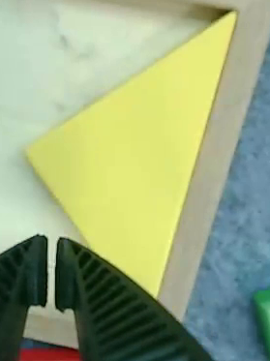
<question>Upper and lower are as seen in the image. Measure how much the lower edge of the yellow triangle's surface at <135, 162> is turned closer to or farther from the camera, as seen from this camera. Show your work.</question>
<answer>Normal (right, down, forward): [0.05, 0.29, -0.96]
Result: Farther from the camera by 14°.</answer>
